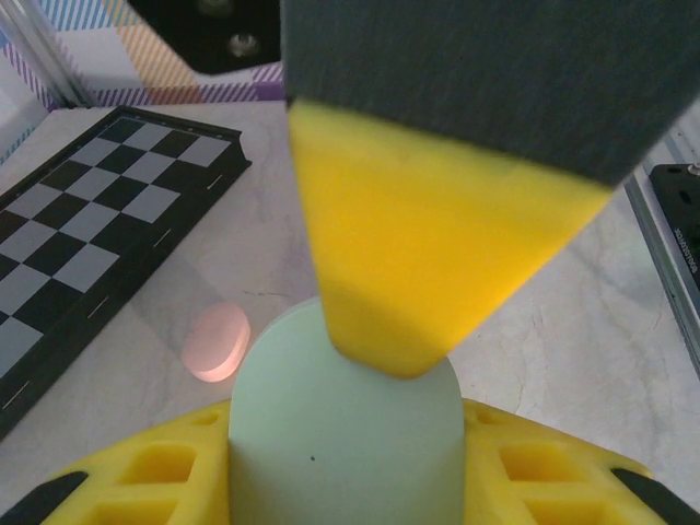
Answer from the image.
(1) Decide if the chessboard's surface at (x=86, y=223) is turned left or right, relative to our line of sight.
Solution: Left
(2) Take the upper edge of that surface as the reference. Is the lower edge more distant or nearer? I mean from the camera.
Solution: Nearer
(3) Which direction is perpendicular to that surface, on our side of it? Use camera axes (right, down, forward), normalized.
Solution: x=-0.09, y=-0.62, z=-0.78
